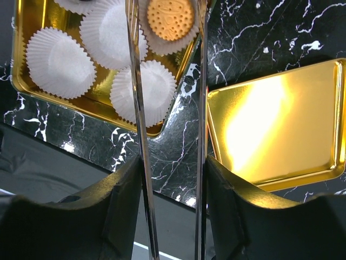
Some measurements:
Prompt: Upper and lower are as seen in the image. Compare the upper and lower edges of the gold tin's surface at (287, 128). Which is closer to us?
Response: upper

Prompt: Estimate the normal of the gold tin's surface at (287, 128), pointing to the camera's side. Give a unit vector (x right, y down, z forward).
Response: [-0.05, 0.43, -0.90]

